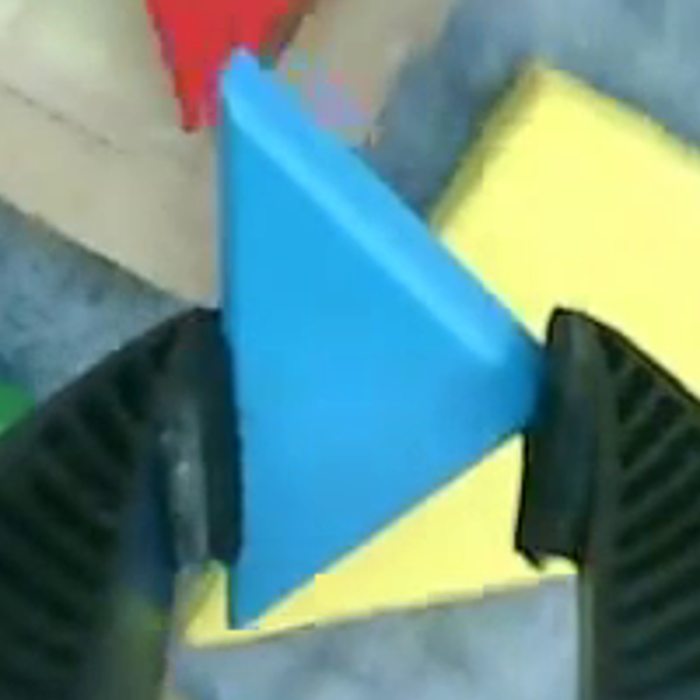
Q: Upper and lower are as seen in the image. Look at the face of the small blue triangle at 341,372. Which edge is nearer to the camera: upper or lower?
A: Upper.
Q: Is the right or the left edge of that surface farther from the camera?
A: Left.
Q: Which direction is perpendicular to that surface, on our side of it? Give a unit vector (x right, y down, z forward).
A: x=-0.15, y=0.47, z=-0.87
